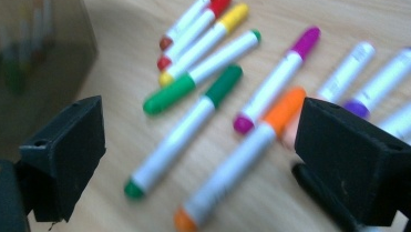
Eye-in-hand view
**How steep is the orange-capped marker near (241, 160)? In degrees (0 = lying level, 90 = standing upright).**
1°.

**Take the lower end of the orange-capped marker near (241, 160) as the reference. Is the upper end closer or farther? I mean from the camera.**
Farther.

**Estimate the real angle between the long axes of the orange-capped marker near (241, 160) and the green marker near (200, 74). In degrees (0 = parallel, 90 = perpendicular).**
5°.

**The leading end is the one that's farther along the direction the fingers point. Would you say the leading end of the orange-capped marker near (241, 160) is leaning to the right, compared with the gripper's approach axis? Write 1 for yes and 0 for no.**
1

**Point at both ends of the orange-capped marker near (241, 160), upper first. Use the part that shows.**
(302, 89) and (179, 231)

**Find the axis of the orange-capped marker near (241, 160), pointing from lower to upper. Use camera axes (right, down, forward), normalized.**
[0.66, -0.64, 0.40]

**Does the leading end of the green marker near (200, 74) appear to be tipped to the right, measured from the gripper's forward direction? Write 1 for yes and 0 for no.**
1

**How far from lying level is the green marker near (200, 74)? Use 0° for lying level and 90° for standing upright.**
1°.

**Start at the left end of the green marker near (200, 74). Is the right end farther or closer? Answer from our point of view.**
Farther.

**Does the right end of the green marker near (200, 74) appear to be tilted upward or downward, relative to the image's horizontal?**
Upward.

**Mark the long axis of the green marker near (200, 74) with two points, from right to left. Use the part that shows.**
(259, 33) and (145, 112)

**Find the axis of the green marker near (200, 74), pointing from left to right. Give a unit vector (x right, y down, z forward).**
[0.72, -0.57, 0.39]

